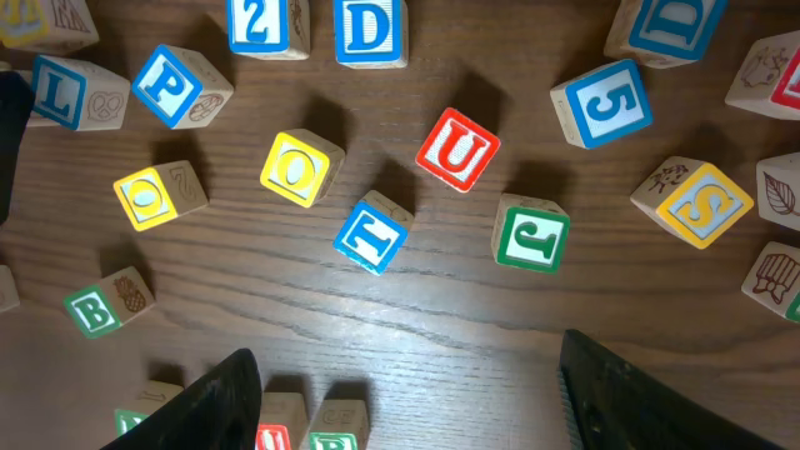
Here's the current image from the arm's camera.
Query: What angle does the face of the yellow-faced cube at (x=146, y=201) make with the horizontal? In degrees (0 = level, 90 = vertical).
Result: 0°
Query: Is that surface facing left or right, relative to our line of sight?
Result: left
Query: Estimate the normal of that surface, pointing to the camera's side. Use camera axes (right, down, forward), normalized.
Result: [-0.12, 0.27, -0.95]
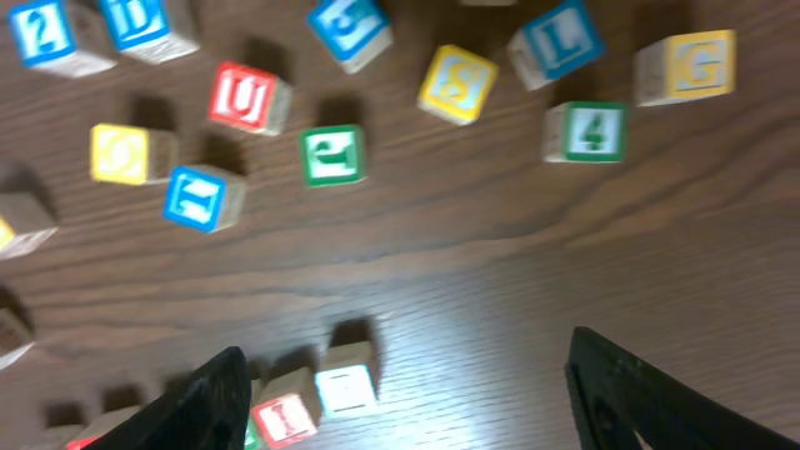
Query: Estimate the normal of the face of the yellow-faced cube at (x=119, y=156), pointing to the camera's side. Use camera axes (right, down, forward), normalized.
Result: [-0.01, 0.16, -0.99]
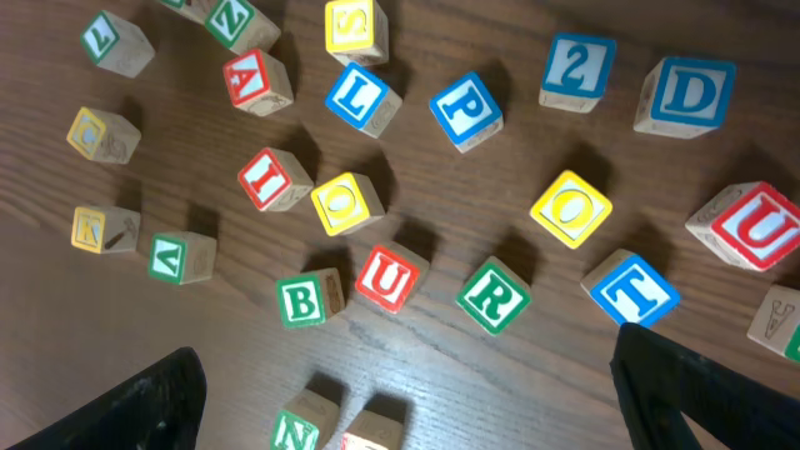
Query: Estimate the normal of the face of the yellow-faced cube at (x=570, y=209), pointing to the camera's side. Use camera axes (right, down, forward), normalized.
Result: [-0.29, 0.04, -0.96]
